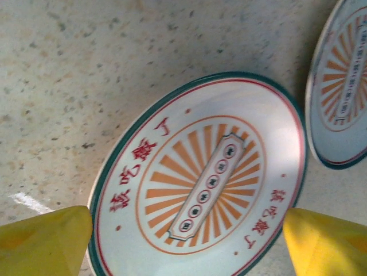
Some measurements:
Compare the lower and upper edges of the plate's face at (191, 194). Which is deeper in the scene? Lower.
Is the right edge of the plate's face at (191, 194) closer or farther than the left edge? Farther.
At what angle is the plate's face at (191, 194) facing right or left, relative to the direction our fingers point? Right by 28 degrees.
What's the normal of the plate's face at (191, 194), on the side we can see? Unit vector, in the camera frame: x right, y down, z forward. (0.45, 0.31, -0.84)
